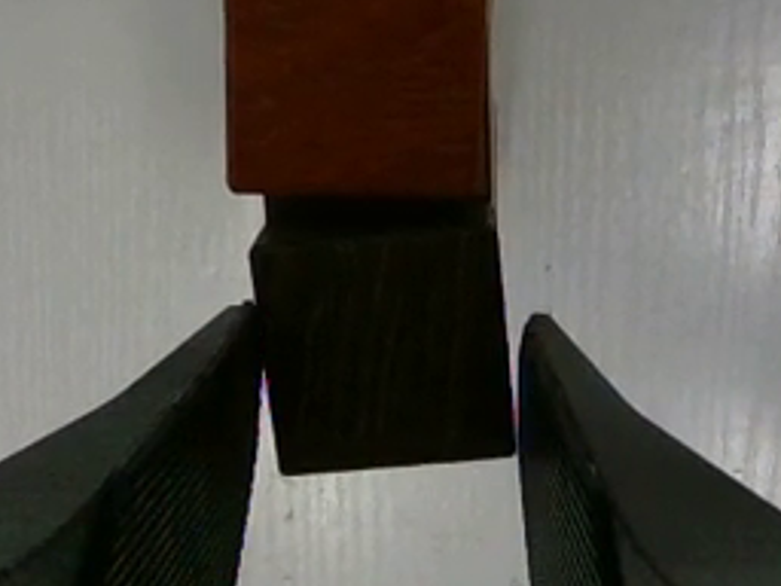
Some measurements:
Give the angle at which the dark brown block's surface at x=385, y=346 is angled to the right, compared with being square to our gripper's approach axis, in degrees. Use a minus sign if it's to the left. 5
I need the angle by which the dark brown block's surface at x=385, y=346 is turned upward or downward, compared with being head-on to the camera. Down by 19°.
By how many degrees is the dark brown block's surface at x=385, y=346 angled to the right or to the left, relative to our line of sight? Right by 1°.
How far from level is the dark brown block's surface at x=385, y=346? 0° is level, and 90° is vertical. 4°.
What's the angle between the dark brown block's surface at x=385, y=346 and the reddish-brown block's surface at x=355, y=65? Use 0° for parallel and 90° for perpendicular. 5°.
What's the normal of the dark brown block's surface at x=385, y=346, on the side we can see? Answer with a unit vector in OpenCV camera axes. [0.02, 0.29, -0.96]
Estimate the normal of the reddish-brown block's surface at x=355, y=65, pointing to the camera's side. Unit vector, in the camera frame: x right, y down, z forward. [-0.02, 0.22, -0.98]
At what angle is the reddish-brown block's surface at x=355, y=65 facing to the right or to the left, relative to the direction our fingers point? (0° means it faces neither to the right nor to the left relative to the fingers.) Right by 2°.
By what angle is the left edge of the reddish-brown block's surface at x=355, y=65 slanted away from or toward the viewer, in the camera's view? Away by 3°.
